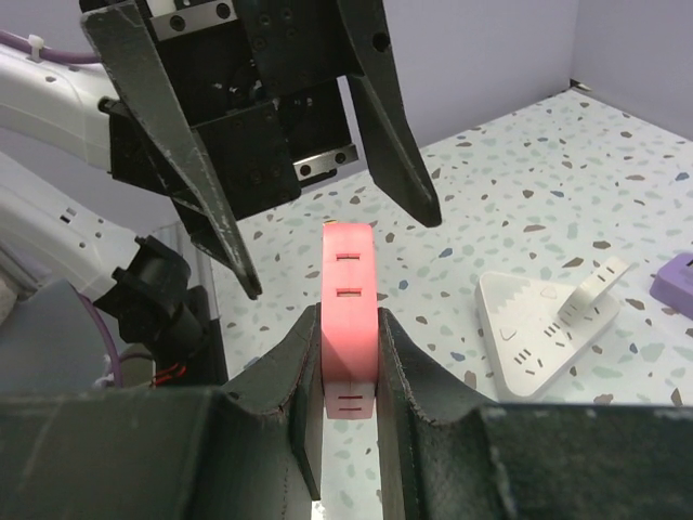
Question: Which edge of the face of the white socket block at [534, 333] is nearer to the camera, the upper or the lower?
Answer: Lower.

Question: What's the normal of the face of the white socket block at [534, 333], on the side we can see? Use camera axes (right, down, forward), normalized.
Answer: (-0.13, -0.61, -0.78)

